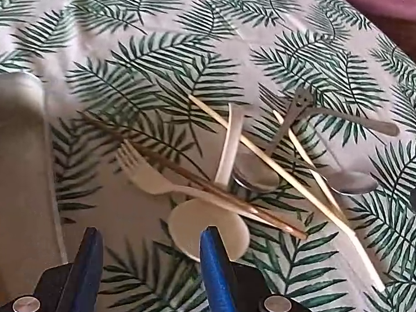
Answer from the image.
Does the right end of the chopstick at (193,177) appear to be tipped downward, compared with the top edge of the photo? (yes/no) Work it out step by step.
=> Ends: right (306,239); left (79,114)
Result: yes
